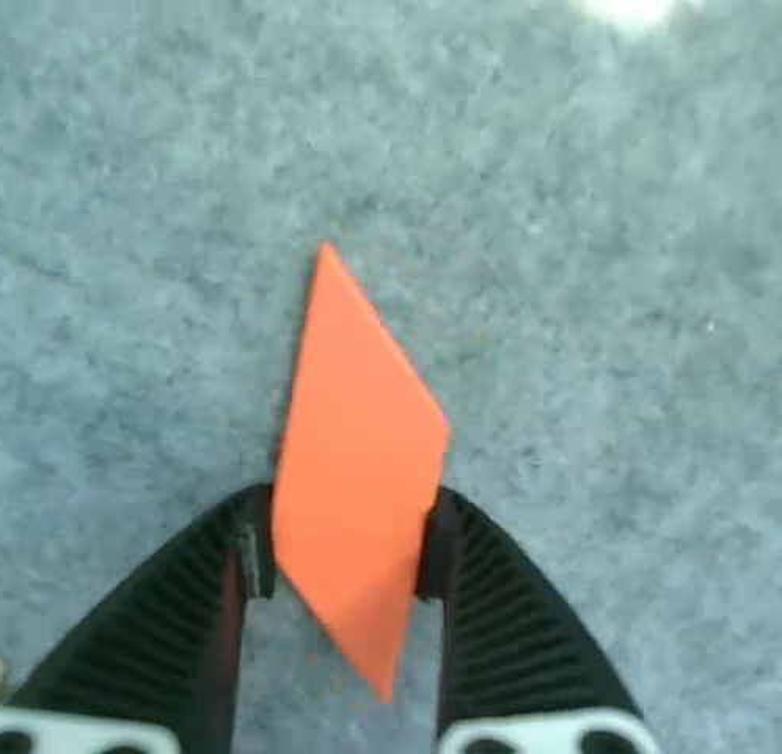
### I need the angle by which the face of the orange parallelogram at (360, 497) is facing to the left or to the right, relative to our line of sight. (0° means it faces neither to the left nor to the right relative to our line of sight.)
right by 3 degrees

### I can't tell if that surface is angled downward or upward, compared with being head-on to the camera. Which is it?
down

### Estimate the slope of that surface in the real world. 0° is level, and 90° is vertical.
1 degree

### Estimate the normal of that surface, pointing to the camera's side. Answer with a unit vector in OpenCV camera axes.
x=0.09, y=0.17, z=-0.98

